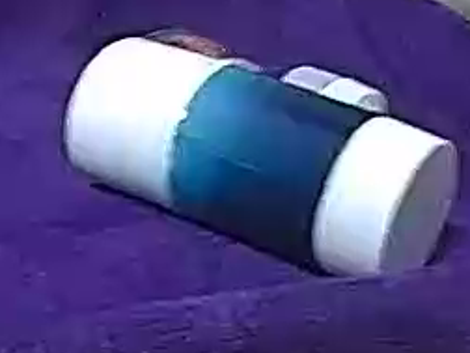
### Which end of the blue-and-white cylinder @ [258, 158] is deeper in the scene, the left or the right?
Left

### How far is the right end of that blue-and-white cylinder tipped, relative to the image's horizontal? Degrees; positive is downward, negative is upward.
22

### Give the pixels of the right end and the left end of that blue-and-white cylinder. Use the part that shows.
[439, 239] and [73, 89]

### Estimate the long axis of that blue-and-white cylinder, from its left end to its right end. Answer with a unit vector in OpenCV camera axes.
[0.83, 0.35, -0.44]

